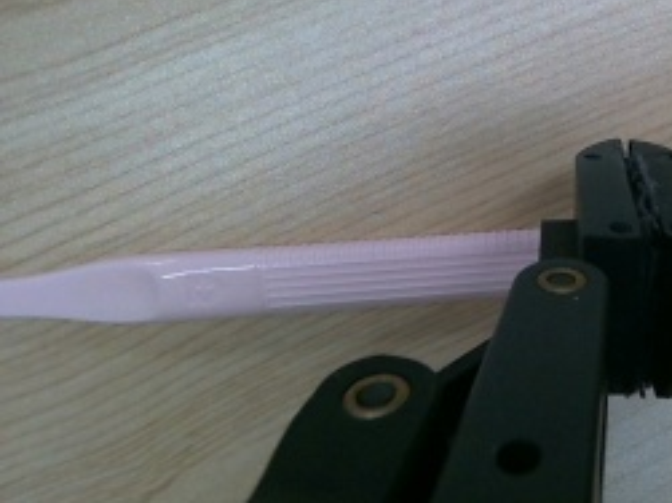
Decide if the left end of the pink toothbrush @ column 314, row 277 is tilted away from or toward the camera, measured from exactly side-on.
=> away
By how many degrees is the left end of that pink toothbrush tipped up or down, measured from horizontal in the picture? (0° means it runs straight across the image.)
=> down by 4 degrees
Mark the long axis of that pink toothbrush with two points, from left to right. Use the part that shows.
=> column 0, row 302 and column 538, row 260
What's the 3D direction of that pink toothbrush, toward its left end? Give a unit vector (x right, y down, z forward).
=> x=-0.96, y=0.05, z=0.26
